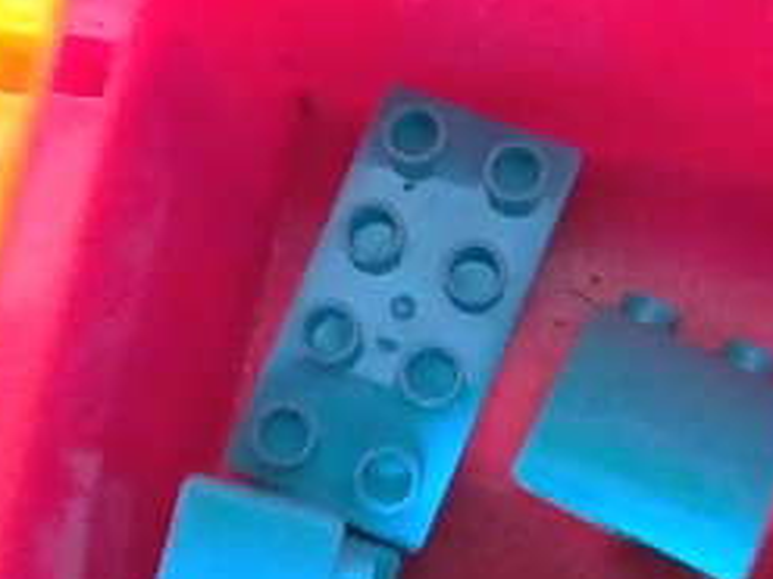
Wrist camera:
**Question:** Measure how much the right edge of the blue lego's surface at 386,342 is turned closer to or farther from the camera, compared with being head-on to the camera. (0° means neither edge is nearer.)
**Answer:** closer by 3°

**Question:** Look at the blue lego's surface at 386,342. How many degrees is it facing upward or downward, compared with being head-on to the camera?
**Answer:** up by 8°

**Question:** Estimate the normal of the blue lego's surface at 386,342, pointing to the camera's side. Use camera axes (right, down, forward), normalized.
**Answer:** (-0.06, -0.18, -0.98)

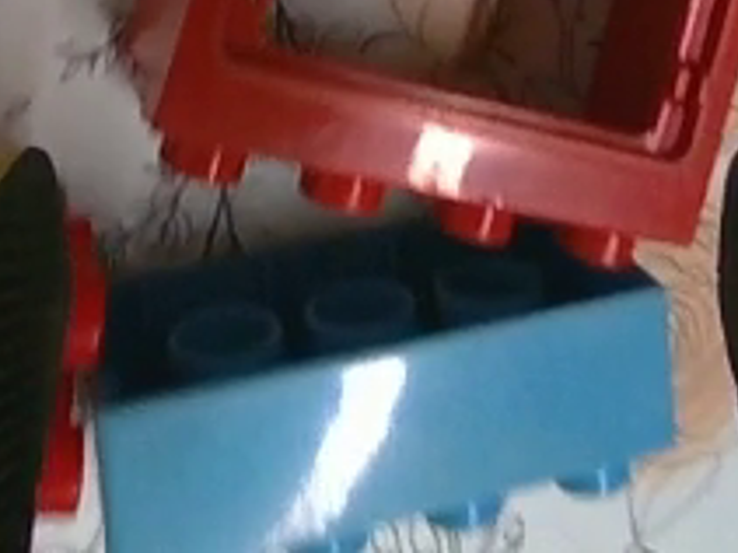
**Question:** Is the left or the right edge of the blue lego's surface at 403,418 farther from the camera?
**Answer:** right

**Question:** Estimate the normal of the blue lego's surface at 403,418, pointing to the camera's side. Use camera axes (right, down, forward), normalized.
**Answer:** (0.27, 0.38, -0.88)

